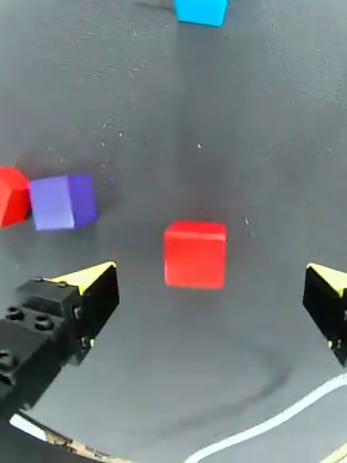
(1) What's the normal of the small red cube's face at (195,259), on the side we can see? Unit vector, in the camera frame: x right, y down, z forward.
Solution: (-0.13, 0.22, -0.97)
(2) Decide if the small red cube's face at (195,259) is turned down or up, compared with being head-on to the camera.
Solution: down
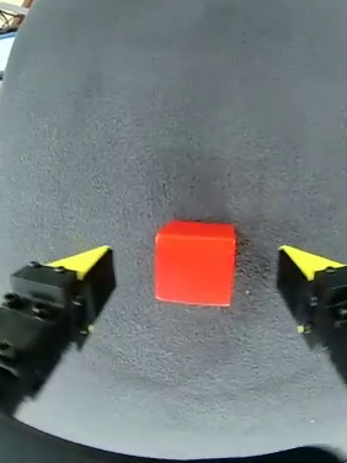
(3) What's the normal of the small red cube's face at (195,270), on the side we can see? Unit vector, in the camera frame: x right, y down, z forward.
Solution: (-0.20, 0.20, -0.96)
